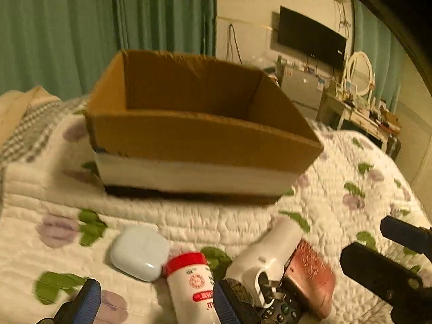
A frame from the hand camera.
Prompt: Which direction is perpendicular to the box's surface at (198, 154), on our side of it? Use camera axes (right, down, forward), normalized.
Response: [0.19, 0.68, -0.71]

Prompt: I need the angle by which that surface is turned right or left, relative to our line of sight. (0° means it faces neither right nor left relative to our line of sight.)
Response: right by 11°

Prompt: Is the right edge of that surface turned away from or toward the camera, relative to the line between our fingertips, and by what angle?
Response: away by 1°

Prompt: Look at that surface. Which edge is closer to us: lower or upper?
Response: upper

